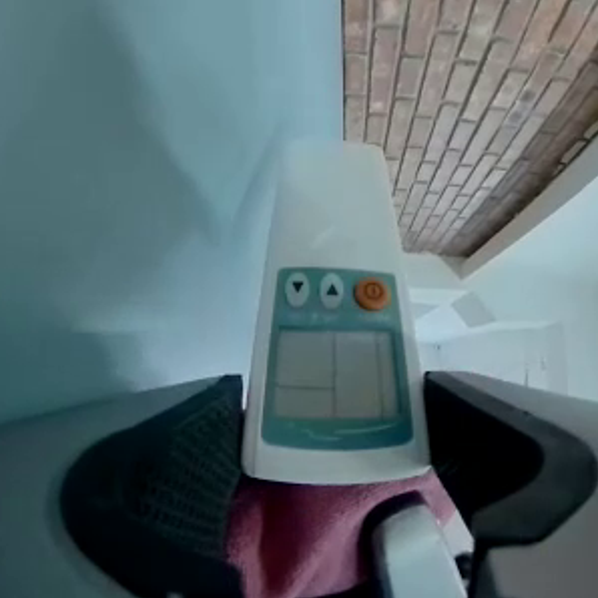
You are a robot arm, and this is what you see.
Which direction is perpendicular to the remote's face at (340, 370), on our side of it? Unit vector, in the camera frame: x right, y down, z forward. [-0.06, -0.30, -0.95]
